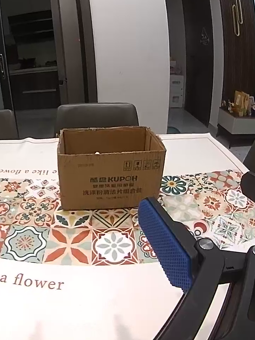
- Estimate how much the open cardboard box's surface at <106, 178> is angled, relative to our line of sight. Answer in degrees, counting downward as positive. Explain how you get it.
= Normal (right, down, forward): [0.18, 0.53, -0.83]
Result: 35
